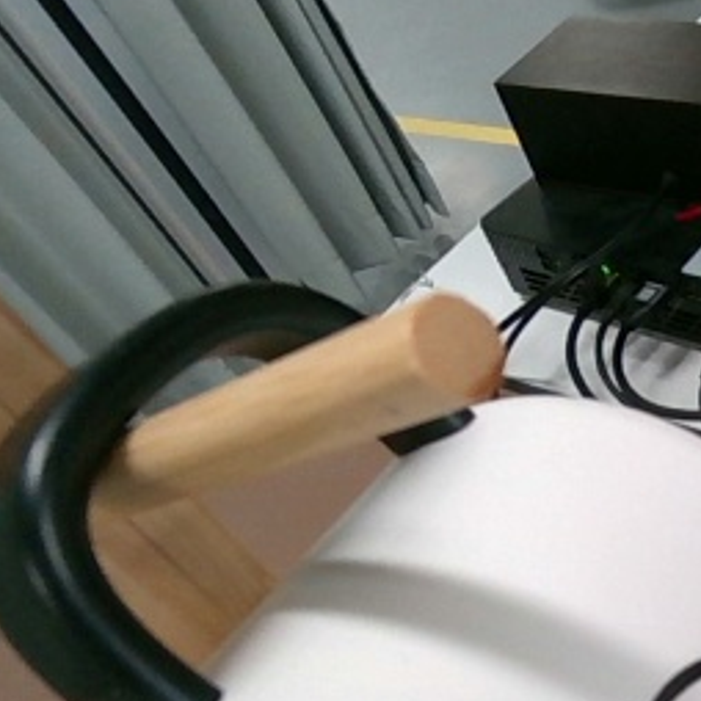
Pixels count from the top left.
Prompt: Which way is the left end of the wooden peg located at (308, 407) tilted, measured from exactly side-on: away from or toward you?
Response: Away from me

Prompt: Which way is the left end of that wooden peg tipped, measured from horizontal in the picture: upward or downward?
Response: Downward

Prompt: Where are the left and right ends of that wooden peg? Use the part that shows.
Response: (91, 492) and (499, 332)

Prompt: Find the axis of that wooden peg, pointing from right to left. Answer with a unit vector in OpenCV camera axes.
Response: x=-0.53, y=0.26, z=0.81

